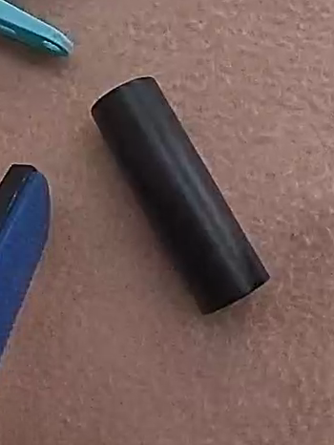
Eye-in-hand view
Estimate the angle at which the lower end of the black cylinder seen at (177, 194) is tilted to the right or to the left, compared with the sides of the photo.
Right by 30 deg.

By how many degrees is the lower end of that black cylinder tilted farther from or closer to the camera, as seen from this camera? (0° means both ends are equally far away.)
Closer by 6 deg.

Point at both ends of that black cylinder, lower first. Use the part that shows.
(240, 300) and (116, 86)

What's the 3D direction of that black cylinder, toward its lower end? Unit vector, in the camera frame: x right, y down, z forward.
[0.49, 0.87, -0.06]

